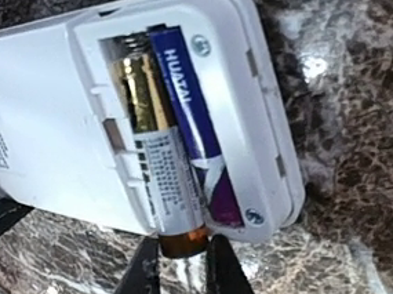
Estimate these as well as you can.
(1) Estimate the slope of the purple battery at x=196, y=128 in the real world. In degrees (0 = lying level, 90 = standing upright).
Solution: 1°
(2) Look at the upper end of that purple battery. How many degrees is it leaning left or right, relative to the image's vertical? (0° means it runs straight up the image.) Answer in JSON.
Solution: {"direction": "left", "degrees": 18}
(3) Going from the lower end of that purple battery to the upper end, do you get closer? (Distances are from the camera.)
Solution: yes
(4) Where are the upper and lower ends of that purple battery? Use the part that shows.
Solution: x=162, y=26 and x=230, y=229
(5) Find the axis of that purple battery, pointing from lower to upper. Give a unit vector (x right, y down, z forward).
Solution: (-0.29, -0.87, -0.39)
